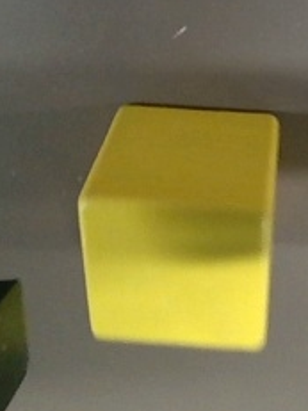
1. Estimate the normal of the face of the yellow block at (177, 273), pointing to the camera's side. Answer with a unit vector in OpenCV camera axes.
x=-0.20, y=0.56, z=-0.80
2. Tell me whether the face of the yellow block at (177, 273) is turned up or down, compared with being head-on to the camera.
Down.
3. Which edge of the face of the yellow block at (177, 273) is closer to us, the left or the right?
Right.
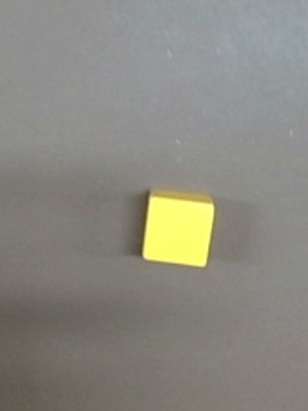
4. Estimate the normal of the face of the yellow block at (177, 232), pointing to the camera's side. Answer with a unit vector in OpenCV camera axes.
x=-0.05, y=0.10, z=-0.99
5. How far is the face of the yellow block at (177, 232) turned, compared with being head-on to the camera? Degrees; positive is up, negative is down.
-8
